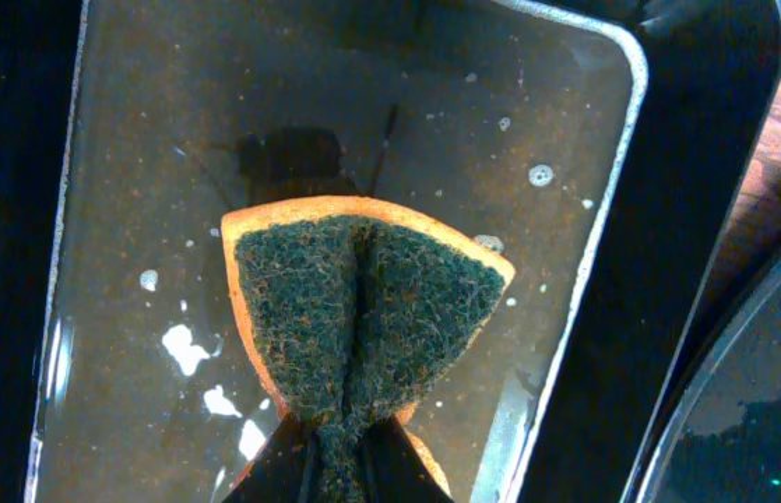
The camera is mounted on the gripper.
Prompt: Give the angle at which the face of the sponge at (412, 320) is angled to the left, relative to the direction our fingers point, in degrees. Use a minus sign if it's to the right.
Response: -6

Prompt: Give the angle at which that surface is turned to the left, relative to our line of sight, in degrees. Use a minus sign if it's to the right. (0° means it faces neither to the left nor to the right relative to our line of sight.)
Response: -13

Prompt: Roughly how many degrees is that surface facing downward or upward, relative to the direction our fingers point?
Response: Upward by 44 degrees

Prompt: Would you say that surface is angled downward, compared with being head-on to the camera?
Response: No

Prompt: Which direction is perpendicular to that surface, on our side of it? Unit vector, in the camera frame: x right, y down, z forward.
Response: [0.18, -0.31, -0.93]

